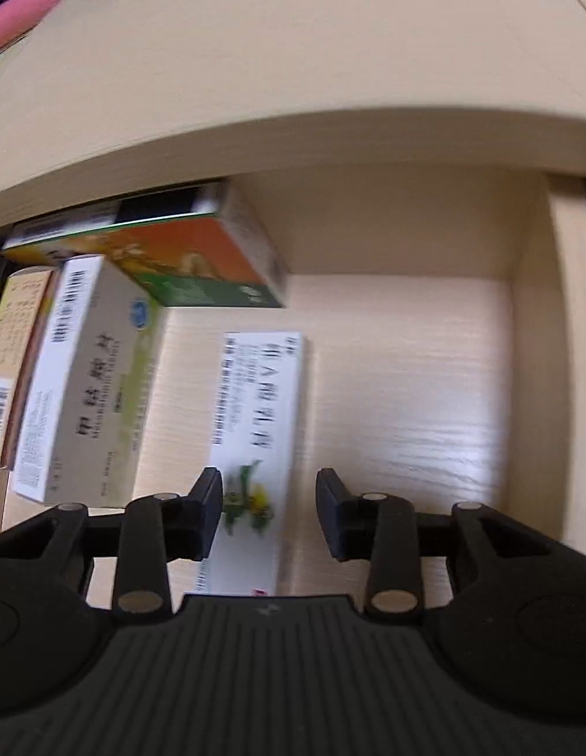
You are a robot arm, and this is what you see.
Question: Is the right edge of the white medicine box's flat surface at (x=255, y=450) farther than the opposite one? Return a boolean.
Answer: false

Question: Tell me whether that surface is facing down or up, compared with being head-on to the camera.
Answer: up

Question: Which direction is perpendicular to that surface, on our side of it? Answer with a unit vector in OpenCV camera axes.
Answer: [-0.19, -0.33, -0.92]

